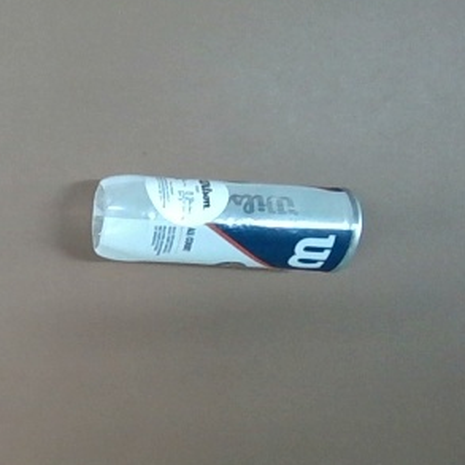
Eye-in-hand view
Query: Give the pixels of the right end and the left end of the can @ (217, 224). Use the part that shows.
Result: (362, 233) and (91, 217)
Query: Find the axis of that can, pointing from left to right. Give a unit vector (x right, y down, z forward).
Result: (0.93, 0.07, 0.35)
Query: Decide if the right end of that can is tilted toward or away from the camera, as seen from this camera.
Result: Away from the camera.
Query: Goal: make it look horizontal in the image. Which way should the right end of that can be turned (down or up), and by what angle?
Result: Turn it up by 3°.
